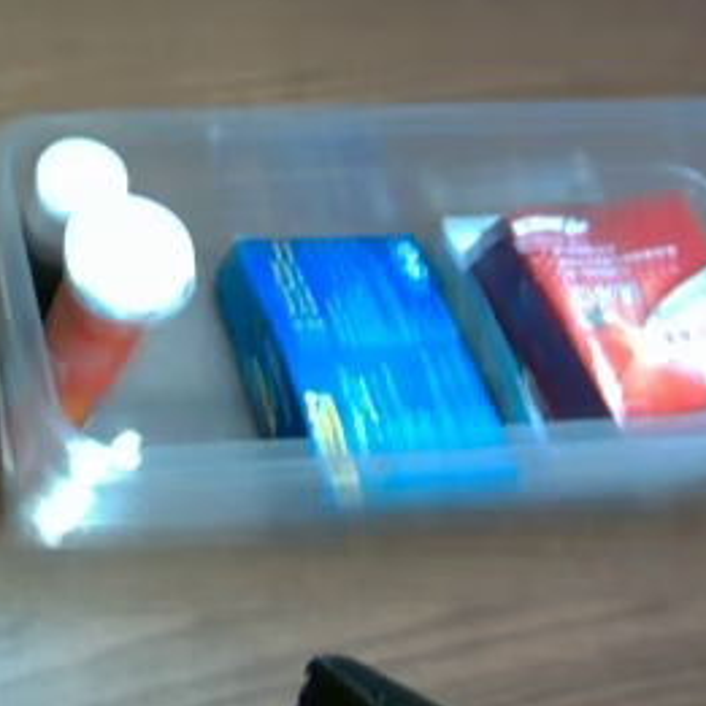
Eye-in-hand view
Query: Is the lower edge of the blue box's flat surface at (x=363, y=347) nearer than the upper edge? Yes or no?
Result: yes
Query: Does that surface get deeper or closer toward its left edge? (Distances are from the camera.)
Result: closer
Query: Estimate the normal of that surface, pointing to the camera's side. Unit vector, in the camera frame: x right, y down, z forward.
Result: x=0.48, y=-0.52, z=-0.71
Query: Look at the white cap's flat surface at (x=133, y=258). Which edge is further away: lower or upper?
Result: the upper edge
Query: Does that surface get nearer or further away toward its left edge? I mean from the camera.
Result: nearer
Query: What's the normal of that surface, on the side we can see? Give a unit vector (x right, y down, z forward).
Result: x=0.40, y=-0.44, z=-0.80
